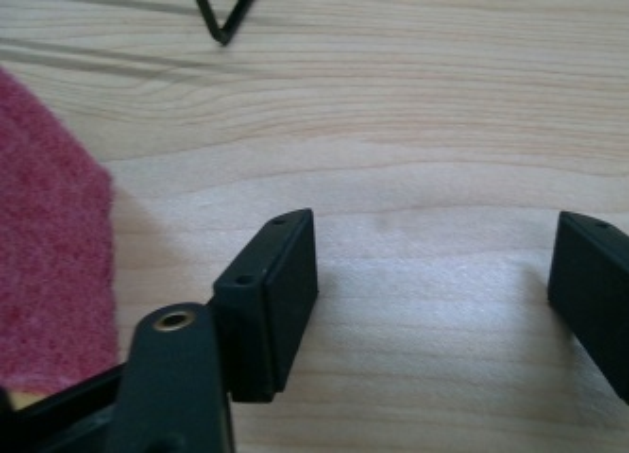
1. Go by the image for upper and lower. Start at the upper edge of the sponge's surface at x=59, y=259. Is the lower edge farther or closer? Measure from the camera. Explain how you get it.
Normal (right, down, forward): (0.96, -0.29, -0.02)
Result: Closer
